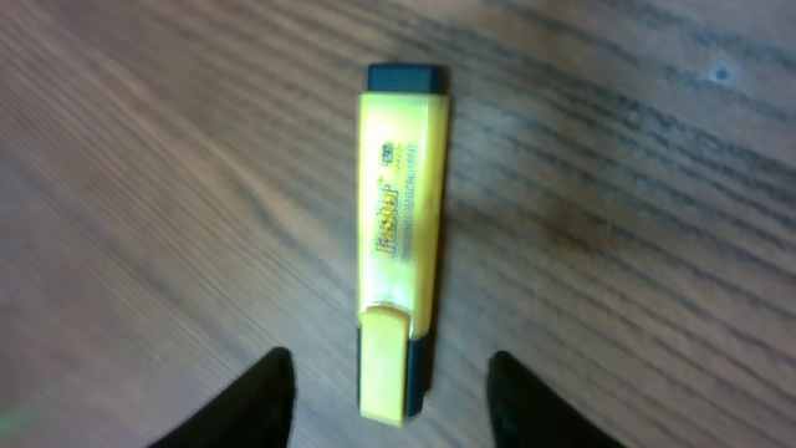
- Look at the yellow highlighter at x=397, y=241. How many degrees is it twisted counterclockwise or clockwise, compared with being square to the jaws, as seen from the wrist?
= 2 degrees clockwise
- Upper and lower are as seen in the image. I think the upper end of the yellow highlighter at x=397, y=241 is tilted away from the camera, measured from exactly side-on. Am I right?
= nope
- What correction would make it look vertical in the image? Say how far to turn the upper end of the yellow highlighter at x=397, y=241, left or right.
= turn it 2 degrees left
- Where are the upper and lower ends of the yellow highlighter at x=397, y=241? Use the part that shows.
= x=403, y=64 and x=390, y=424
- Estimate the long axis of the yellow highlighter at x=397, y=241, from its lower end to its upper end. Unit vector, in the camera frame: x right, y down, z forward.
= [0.03, -0.96, -0.26]
